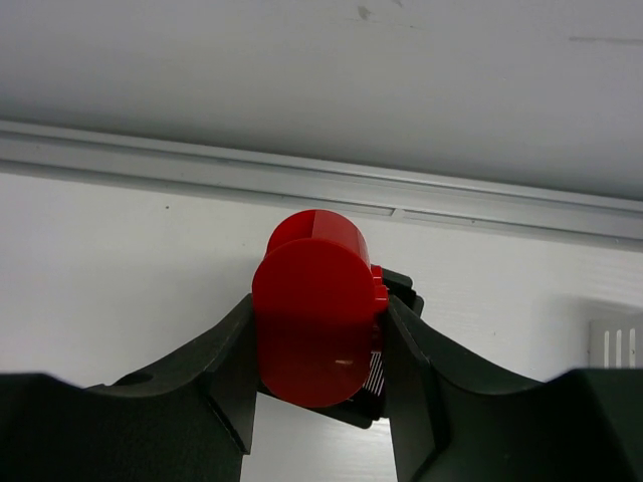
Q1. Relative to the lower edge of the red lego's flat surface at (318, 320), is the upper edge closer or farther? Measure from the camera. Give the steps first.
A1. Normal (right, down, forward): x=-0.08, y=0.30, z=-0.95
Result: closer

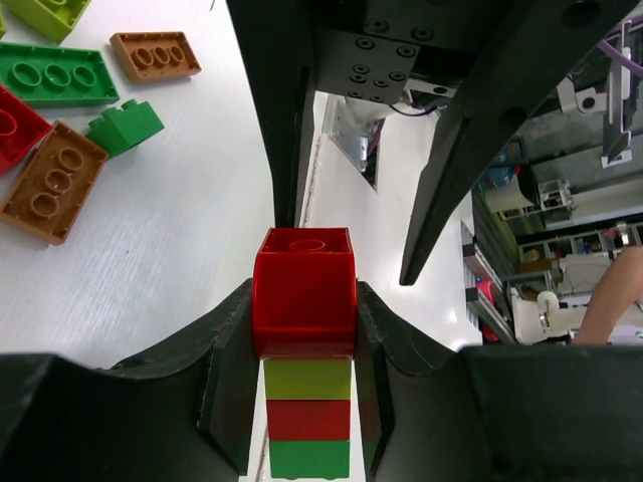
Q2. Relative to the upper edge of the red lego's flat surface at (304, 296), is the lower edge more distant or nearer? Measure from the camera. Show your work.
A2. Normal (right, down, forward): x=-0.02, y=-0.33, z=-0.95
Result: nearer

